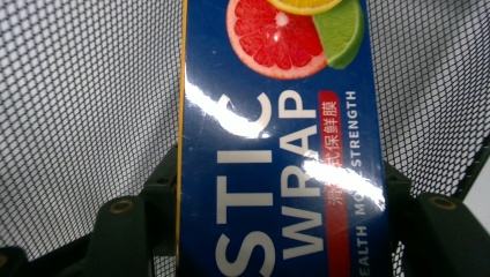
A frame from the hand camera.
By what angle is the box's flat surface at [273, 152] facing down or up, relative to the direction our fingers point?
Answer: Up by 27°
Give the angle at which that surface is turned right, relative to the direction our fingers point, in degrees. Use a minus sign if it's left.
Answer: -2
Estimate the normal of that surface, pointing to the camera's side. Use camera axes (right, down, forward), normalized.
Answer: (-0.03, -0.16, -0.99)
